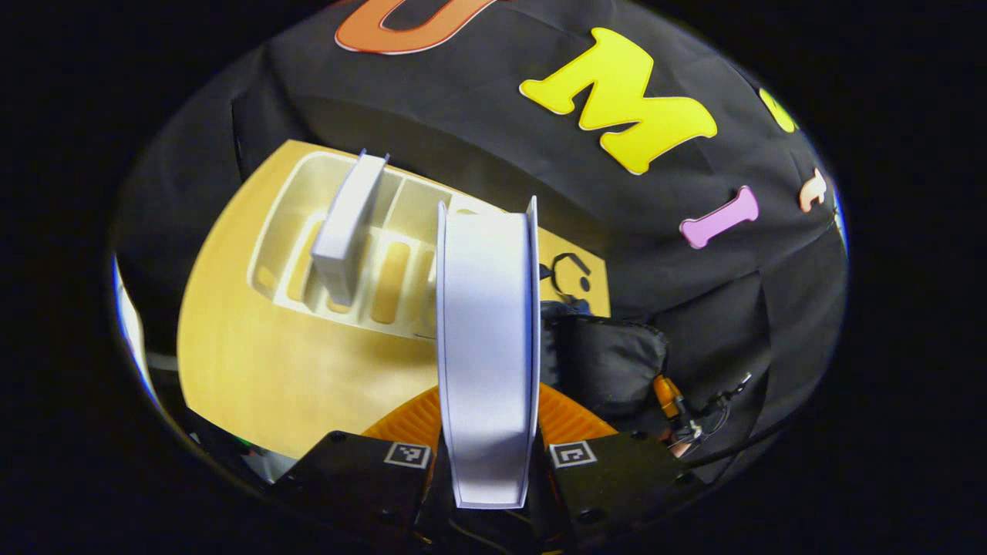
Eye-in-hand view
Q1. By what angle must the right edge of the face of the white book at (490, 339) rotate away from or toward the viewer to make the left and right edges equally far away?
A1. Turn it 2 degrees toward the viewer

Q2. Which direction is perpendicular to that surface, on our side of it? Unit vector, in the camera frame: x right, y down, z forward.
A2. [0.05, -0.15, -0.99]

